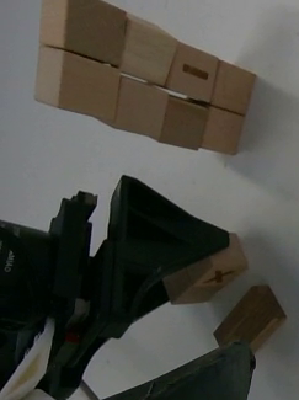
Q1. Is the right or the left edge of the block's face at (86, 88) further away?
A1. Right.

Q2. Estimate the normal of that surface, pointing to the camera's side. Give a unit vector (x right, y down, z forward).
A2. (0.47, 0.25, -0.85)

